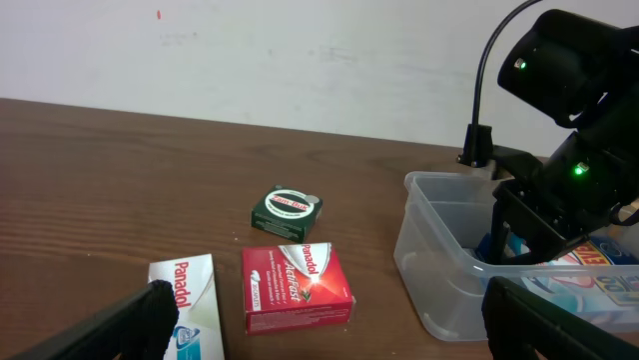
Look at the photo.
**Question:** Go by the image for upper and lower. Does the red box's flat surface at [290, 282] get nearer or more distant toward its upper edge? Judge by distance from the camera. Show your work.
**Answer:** Normal (right, down, forward): x=0.13, y=-0.83, z=-0.54
Result: More distant

